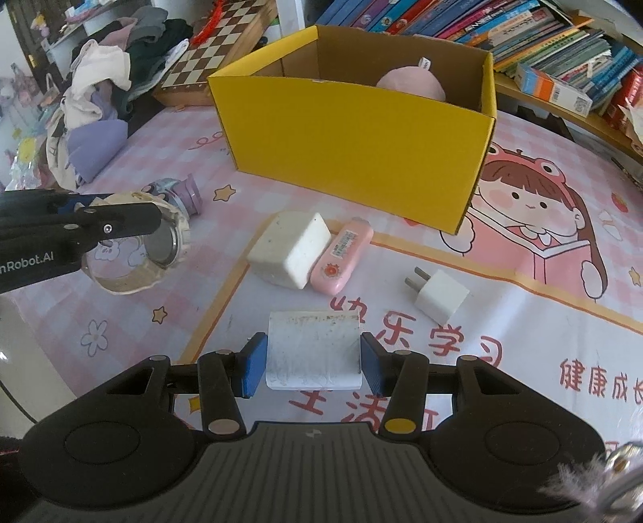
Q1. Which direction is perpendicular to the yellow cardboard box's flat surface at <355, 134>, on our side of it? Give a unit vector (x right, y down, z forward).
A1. (-0.44, 0.77, -0.46)

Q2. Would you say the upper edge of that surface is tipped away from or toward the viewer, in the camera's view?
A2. Toward the viewer

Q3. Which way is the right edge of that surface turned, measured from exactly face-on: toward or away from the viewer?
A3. Toward the viewer

